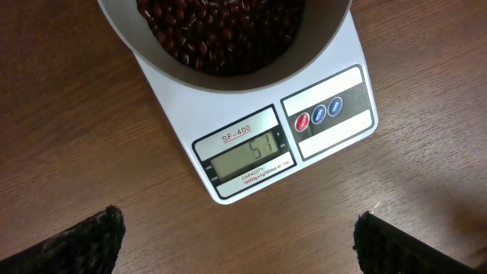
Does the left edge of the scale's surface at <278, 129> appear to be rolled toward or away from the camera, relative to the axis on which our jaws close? Toward the camera.
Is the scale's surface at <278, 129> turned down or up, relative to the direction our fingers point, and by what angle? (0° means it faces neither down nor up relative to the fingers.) Up by 10 deg.
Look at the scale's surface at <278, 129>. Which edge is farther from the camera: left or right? The right edge.
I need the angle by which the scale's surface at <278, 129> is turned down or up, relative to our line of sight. Down by 15 deg.
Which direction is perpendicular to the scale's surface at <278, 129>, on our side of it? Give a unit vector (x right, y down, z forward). x=0.17, y=0.28, z=-0.95
